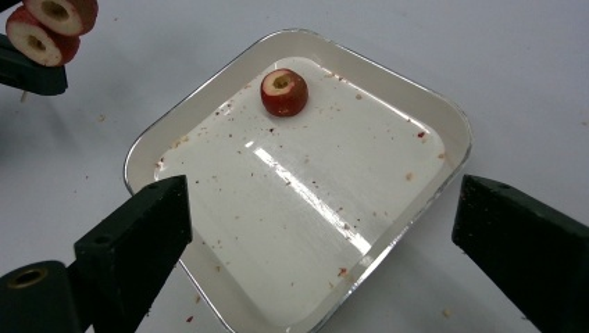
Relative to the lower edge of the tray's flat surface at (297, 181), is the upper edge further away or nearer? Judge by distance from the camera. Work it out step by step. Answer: Normal (right, down, forward): [-0.20, -0.48, -0.86]
Result: Further away.
